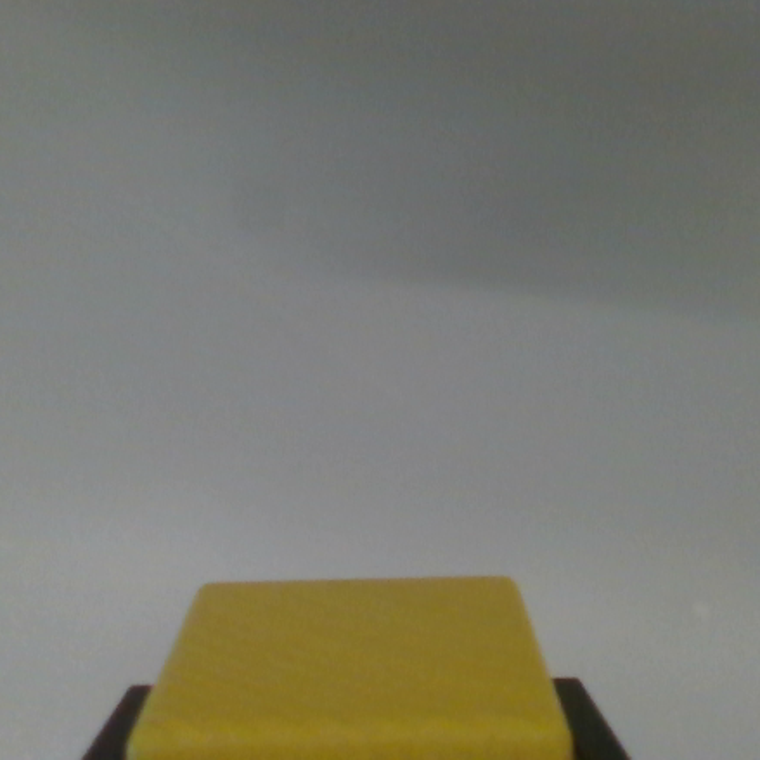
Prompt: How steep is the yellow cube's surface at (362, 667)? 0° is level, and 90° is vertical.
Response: 86°

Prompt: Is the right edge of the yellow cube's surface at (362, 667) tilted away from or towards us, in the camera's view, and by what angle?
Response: 1° towards us

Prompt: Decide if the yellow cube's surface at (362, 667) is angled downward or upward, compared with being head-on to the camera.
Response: upward

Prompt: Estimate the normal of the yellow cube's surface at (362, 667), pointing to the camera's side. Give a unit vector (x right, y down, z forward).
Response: x=0.00, y=-0.97, z=-0.24

